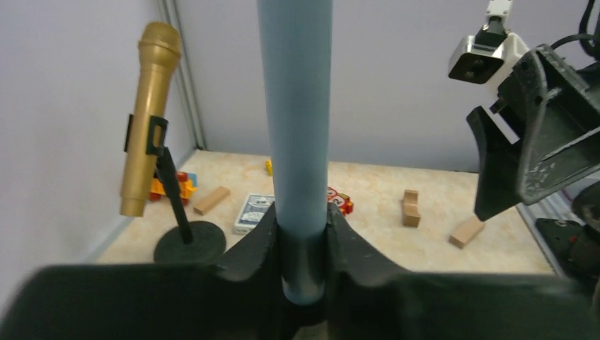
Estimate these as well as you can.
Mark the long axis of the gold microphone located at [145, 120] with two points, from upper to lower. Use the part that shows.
[163, 22] and [128, 215]
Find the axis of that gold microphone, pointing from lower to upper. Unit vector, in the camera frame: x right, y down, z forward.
(0.14, -0.99, 0.05)
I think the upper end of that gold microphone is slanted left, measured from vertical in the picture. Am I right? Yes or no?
no
